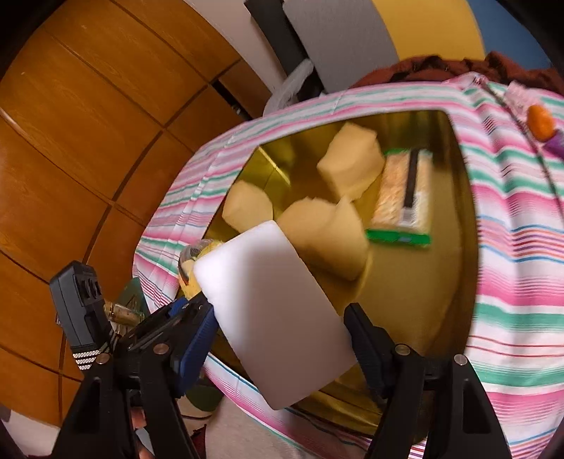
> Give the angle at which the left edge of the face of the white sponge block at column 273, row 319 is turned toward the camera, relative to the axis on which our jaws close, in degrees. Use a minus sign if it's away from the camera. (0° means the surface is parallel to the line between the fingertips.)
-1
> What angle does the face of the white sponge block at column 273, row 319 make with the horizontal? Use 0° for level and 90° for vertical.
34 degrees
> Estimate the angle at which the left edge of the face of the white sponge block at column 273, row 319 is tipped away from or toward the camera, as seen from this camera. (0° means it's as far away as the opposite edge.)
away from the camera by 3 degrees
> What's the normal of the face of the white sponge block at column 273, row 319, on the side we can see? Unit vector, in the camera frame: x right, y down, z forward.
[-0.01, -0.45, -0.90]
